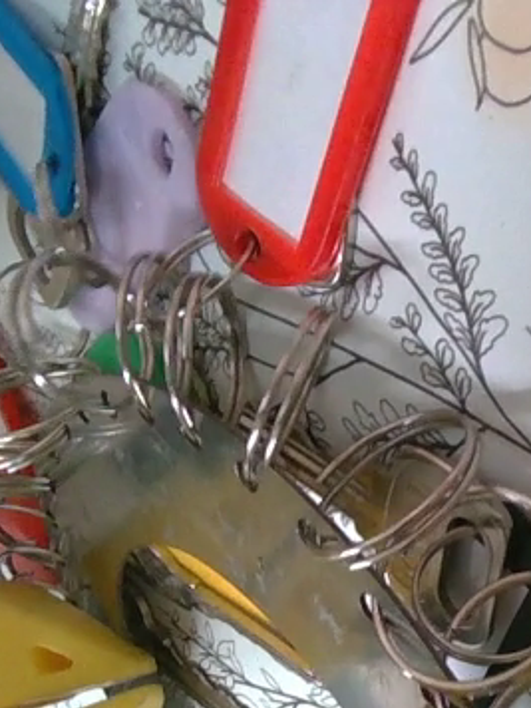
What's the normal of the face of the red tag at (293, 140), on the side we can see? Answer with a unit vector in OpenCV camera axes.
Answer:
[-0.76, 0.19, -0.62]
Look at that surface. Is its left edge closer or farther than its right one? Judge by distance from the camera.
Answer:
farther
